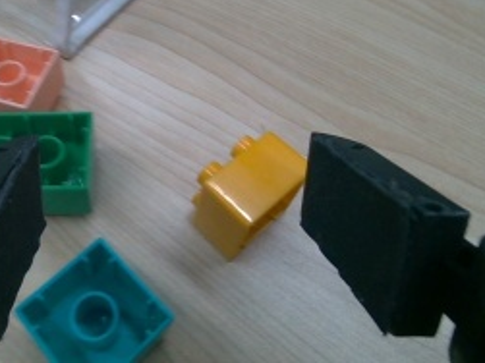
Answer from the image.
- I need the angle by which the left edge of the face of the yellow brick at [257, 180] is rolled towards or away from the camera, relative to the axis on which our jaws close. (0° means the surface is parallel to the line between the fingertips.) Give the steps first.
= Normal (right, down, forward): [0.22, -0.45, -0.87]
Line between the fingertips: [0.97, -0.01, 0.25]
Result: 0°
